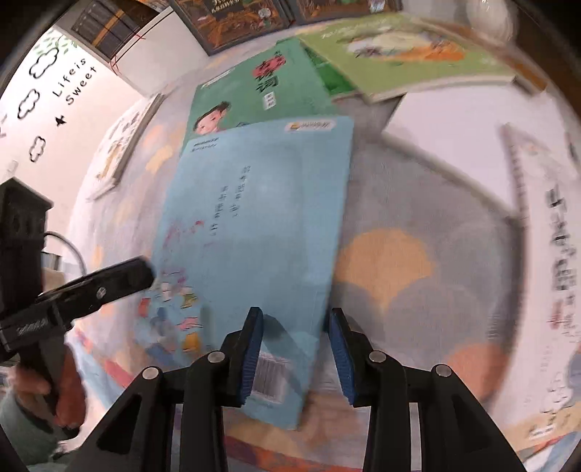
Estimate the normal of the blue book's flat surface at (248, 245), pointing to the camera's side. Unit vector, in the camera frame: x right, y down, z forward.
(-0.37, -0.26, -0.89)
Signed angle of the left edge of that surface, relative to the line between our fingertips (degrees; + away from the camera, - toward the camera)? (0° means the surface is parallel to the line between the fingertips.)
21
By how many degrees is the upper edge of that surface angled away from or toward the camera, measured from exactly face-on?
15 deg away.
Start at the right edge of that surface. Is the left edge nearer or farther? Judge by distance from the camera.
Farther.
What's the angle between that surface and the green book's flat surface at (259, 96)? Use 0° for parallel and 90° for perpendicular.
3 deg.
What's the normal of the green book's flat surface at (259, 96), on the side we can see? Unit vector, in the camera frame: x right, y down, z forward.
(-0.41, -0.28, -0.87)
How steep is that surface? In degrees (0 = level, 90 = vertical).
3 deg.
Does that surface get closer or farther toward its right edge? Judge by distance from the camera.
Closer.
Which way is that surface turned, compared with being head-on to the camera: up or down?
Up.
